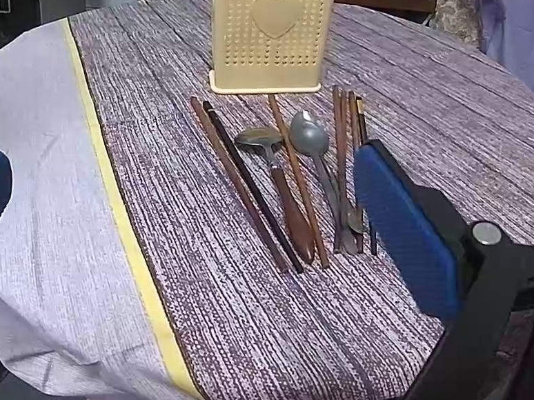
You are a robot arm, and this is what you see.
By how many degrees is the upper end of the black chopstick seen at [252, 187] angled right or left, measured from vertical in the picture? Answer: Left by 29 degrees
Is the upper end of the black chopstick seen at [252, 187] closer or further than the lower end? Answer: Further
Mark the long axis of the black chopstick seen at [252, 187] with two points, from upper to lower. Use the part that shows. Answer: [204, 100] and [301, 273]
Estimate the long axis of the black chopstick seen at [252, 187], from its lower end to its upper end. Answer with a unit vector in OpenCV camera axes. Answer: x=-0.38, y=-0.66, z=0.64
